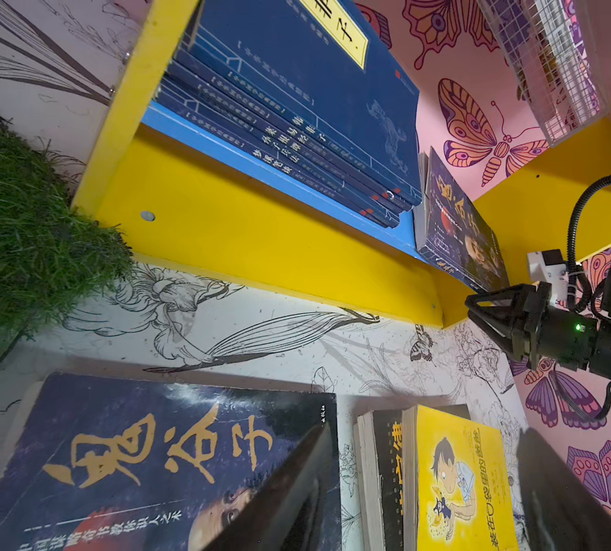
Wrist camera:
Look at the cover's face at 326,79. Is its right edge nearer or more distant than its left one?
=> More distant.
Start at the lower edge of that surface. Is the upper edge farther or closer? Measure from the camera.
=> Farther.
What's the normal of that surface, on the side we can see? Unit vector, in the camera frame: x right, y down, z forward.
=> (0.56, -0.22, -0.80)
